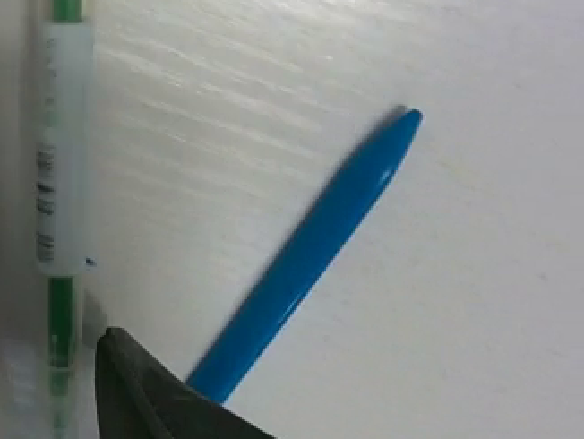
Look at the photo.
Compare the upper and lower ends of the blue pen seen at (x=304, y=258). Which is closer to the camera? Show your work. Ends: upper (x=413, y=108); lower (x=203, y=396)
Axis, lower to upper (right, down, forward): [0.54, -0.82, -0.19]
Result: Upper
